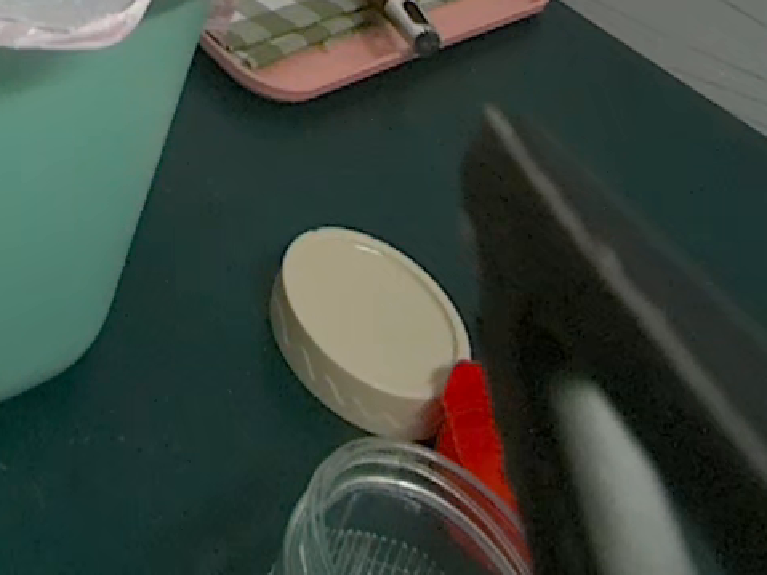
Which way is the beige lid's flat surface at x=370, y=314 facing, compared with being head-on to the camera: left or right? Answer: right
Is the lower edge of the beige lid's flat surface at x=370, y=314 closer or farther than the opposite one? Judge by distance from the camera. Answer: closer
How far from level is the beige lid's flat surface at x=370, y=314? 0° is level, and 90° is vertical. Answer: 2°
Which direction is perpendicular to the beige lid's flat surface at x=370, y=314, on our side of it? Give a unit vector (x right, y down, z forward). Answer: (0.36, -0.70, -0.62)
